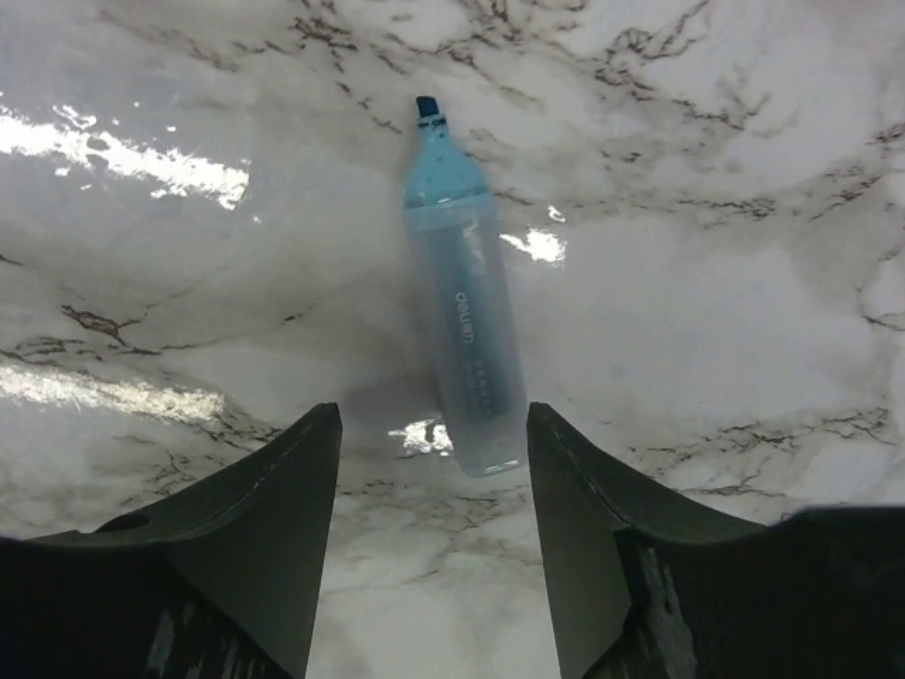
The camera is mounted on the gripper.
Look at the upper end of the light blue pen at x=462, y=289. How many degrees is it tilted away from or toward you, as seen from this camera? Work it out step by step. Ends: upper x=428, y=95; lower x=493, y=472
Axis, lower to upper (right, down, forward): (-0.17, -0.95, -0.27)
Result: toward by 12°
